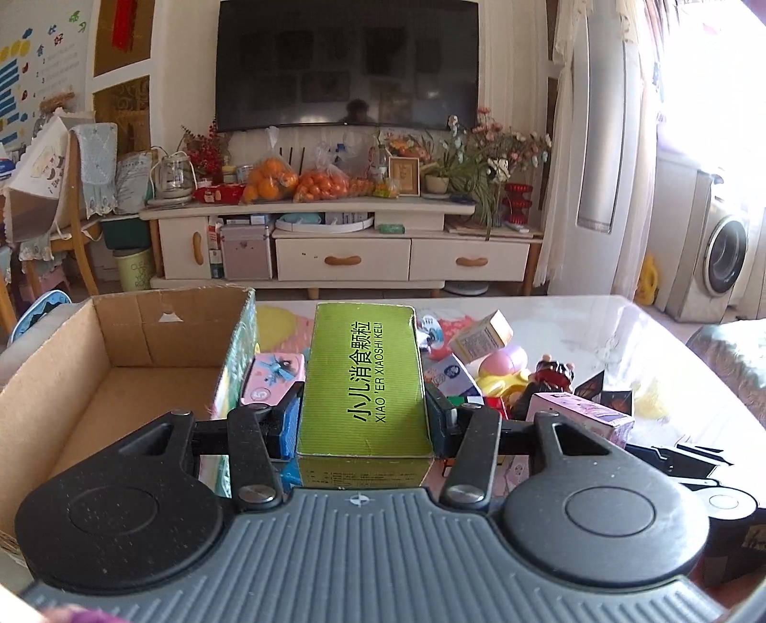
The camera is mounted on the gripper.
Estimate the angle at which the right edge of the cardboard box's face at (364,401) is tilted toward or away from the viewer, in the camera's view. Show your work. Normal (right, down, forward): [0.06, -0.72, -0.69]
Result: 1° away
